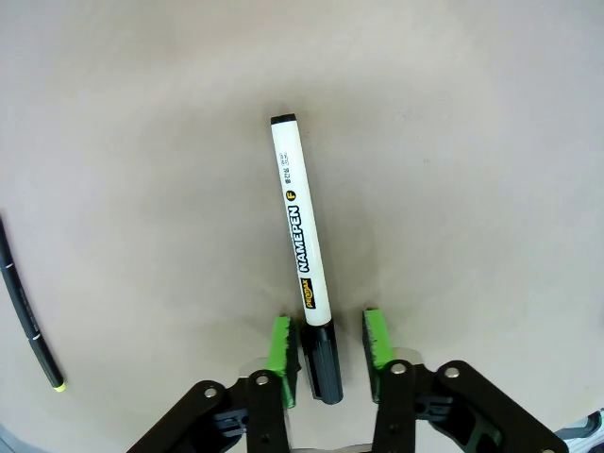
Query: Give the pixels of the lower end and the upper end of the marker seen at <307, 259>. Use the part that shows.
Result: <331, 404> and <283, 115>
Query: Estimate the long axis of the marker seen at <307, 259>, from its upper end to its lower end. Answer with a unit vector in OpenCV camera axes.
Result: x=0.16, y=0.95, z=0.25
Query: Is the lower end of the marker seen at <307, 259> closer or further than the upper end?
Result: Further
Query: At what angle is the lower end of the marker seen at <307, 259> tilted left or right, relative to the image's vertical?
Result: 9° right
